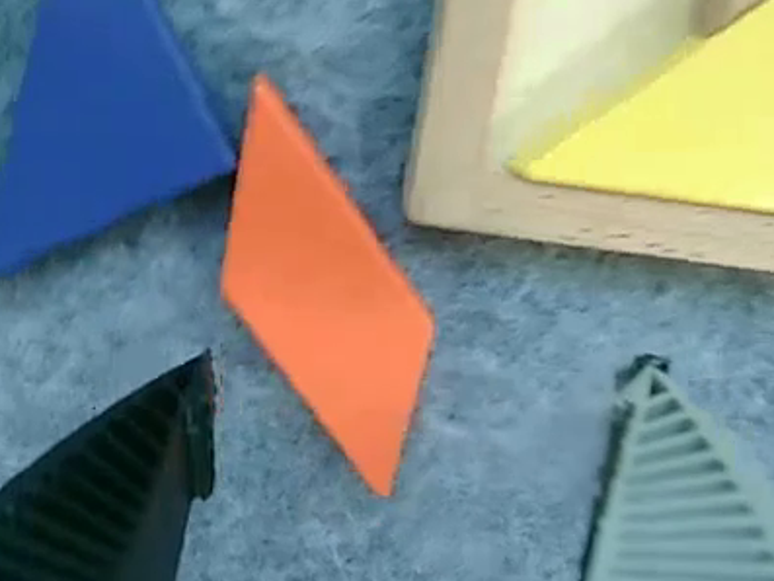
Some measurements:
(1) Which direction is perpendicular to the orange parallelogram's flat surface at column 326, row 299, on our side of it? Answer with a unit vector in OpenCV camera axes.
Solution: (0.09, 0.33, -0.94)
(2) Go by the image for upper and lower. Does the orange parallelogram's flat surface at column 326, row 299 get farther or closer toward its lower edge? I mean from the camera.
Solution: Farther
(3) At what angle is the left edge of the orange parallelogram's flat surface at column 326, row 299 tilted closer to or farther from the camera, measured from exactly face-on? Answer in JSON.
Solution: {"direction": "closer", "degrees": 2}
